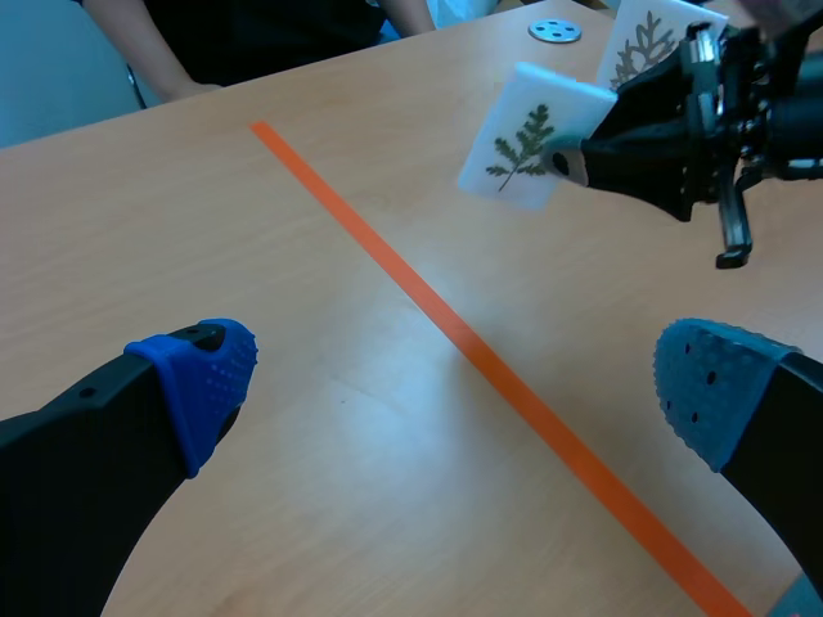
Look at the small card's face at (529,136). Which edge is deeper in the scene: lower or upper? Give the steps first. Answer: Normal (right, down, forward): [-0.13, 0.83, -0.54]
Result: lower
